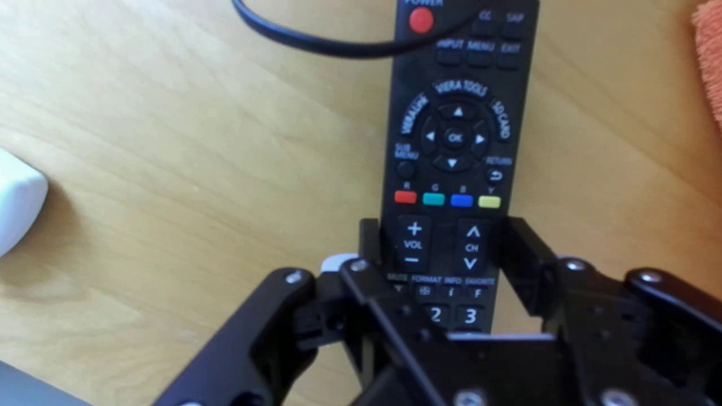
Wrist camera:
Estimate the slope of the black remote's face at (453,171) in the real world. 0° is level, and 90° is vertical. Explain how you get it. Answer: Normal (right, down, forward): x=-0.02, y=0.21, z=-0.98
Up: x=-0.01, y=0.24, z=-0.97
Result: 2°
